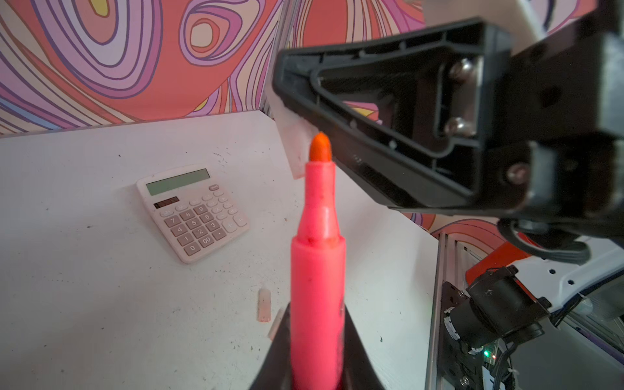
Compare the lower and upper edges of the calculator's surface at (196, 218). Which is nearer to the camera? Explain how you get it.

Normal (right, down, forward): [0.46, -0.64, -0.62]
Result: lower

